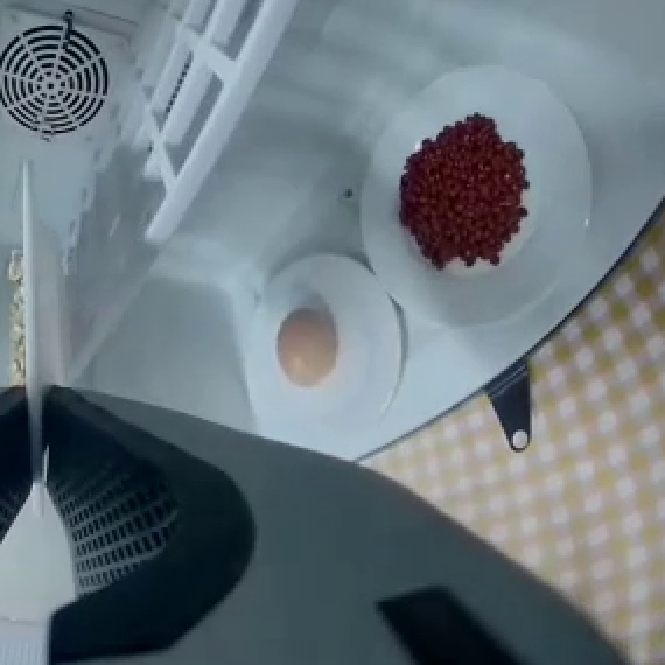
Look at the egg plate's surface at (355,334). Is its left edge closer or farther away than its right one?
Farther away.
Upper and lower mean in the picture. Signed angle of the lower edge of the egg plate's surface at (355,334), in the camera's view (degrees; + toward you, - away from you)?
4
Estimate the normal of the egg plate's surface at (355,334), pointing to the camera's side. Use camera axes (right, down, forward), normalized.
[-0.59, -0.07, -0.81]
